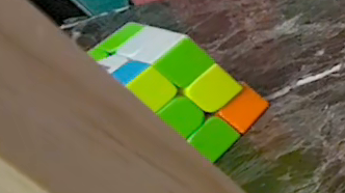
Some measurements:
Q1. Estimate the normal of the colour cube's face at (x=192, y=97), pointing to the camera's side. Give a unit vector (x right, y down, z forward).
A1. (0.41, 0.19, -0.89)

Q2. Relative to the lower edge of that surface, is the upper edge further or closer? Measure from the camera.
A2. Closer.

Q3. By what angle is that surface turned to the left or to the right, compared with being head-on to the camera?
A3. To the right by 25 degrees.

